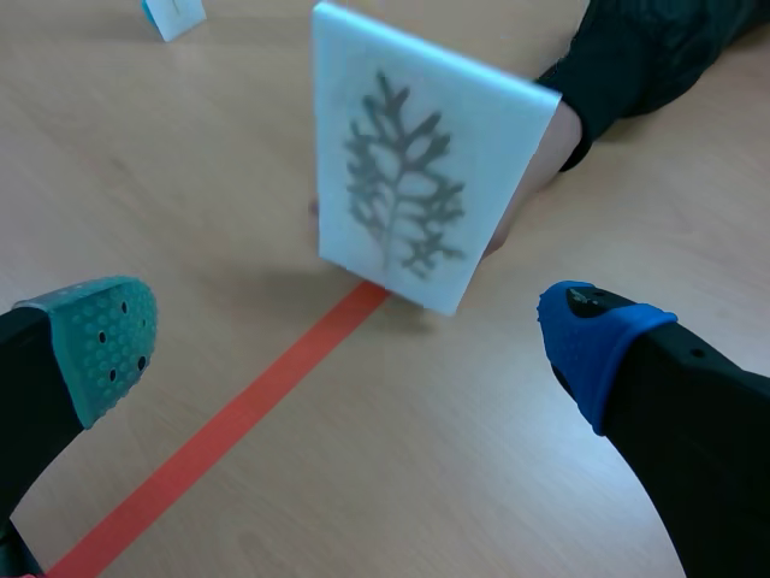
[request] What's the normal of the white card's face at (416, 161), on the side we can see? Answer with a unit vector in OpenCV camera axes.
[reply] x=-0.41, y=0.74, z=-0.53
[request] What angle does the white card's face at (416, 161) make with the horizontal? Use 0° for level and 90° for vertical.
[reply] 81°
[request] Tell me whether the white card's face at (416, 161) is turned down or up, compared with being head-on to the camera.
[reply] down
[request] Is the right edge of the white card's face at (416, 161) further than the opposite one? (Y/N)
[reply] N
